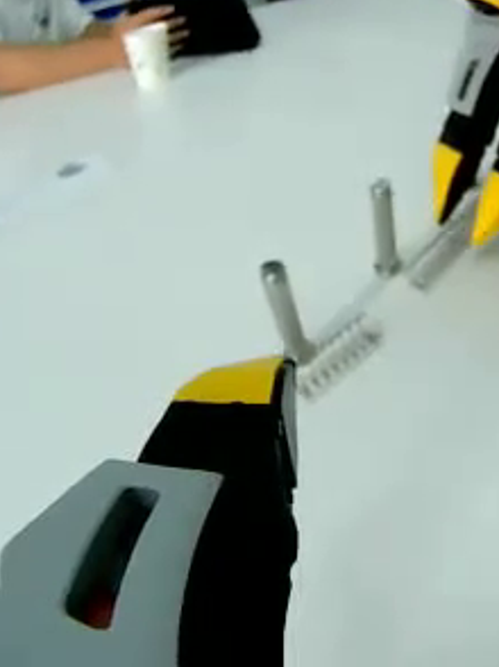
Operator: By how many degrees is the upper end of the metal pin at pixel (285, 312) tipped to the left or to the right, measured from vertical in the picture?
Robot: Left by 18 degrees.
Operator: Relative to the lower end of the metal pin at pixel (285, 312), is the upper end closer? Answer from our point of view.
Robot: Yes.
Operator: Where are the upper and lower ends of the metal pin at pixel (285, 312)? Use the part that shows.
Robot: (269, 261) and (302, 363)
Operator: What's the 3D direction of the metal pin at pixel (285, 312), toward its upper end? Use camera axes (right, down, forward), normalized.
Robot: x=-0.25, y=-0.65, z=-0.72
